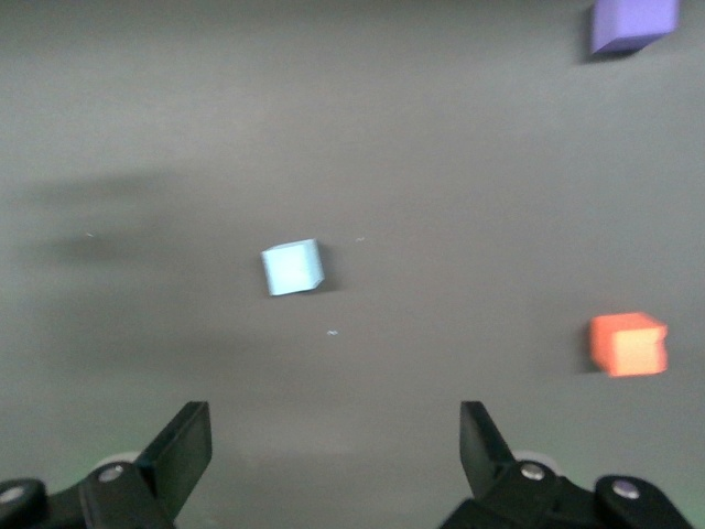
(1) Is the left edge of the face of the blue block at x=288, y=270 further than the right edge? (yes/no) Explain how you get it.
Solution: Normal (right, down, forward): (-0.13, 0.16, -0.98)
Result: yes
